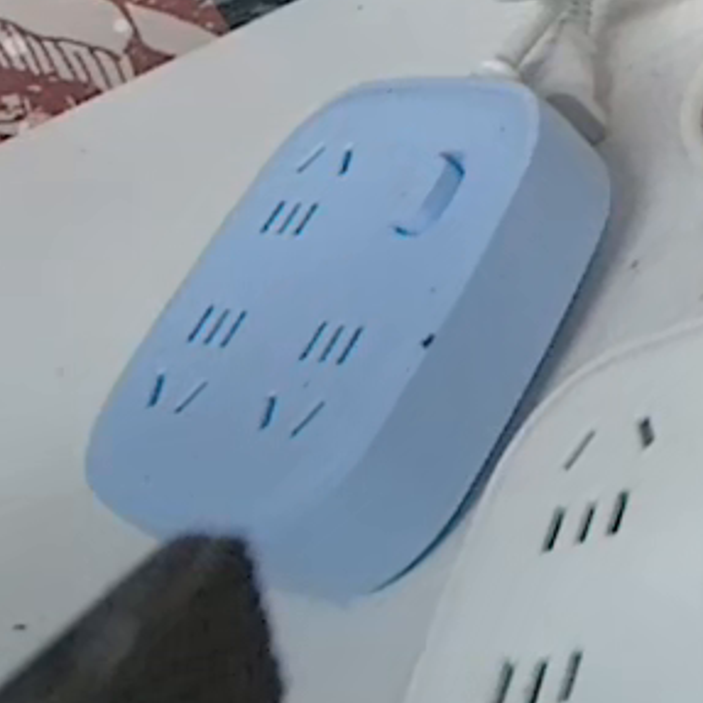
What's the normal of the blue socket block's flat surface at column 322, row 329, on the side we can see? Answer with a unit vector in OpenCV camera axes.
x=-0.66, y=-0.52, z=-0.54
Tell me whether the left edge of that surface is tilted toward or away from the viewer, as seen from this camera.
away from the viewer
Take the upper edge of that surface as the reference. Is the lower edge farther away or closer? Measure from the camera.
closer
